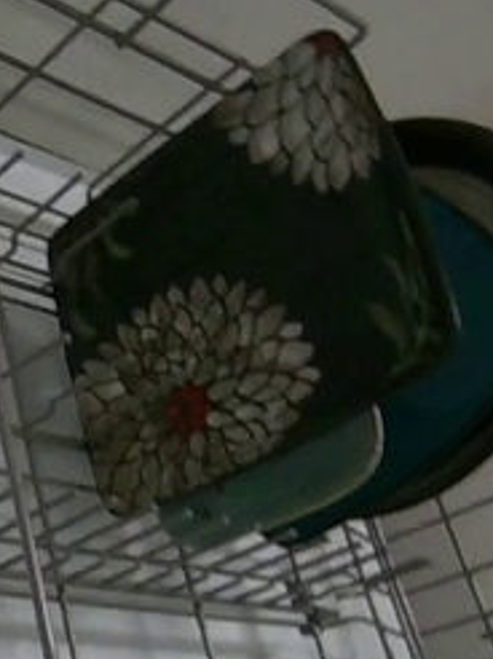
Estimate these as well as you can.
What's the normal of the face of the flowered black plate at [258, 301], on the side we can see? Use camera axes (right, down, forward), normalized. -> x=-0.57, y=-0.24, z=-0.78
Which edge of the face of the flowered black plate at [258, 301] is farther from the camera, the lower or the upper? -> the upper edge
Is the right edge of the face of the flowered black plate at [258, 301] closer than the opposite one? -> yes
